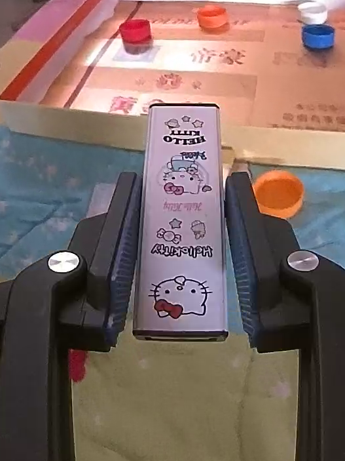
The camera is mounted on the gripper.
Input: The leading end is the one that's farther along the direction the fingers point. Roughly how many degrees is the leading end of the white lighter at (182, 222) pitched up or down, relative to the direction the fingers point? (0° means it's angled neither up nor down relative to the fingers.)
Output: 34° up
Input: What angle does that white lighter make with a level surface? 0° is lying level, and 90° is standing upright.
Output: 13°
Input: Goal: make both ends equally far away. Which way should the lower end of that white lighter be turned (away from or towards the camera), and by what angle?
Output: Turn it 22° away from the camera
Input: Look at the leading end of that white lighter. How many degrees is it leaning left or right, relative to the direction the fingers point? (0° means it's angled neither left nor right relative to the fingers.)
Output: 2° right
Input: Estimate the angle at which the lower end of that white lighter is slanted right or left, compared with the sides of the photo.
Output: 2° left
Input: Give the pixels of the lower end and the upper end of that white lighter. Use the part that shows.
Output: (178, 340) and (186, 102)
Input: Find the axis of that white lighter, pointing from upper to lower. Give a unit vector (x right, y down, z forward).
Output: (-0.05, 0.94, -0.33)
